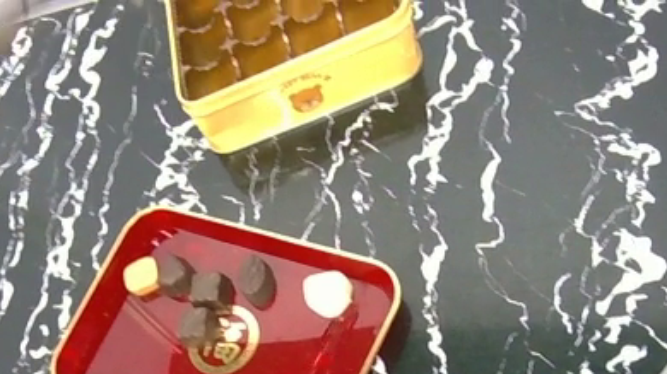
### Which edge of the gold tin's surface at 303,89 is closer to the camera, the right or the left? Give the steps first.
Normal (right, down, forward): x=0.19, y=0.76, z=-0.62
Result: Left.

